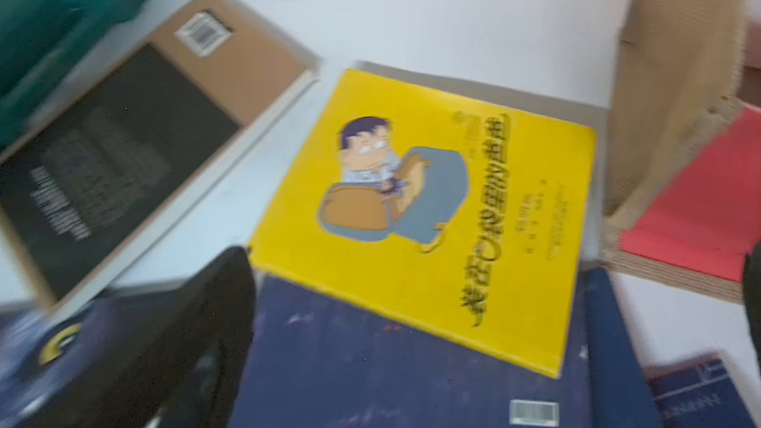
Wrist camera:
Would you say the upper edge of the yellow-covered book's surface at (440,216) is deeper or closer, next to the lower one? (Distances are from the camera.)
Deeper
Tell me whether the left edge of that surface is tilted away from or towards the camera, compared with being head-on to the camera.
Away
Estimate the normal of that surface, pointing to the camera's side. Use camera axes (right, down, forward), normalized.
(-0.23, -0.34, -0.91)
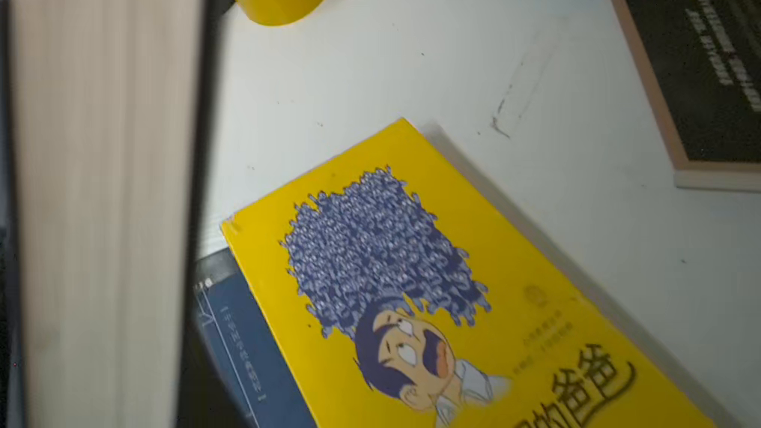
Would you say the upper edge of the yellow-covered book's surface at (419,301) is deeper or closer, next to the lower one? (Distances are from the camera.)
Deeper
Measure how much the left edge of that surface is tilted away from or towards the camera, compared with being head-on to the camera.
2° away
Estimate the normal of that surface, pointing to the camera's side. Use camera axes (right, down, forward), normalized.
(-0.08, -0.38, -0.92)
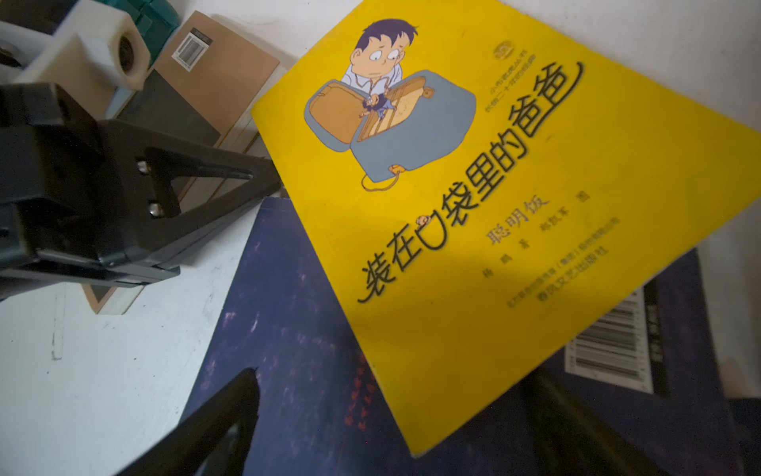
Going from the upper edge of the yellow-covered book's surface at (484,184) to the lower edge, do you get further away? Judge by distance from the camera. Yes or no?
No
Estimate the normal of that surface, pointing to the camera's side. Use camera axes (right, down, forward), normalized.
(-0.38, -0.29, -0.88)
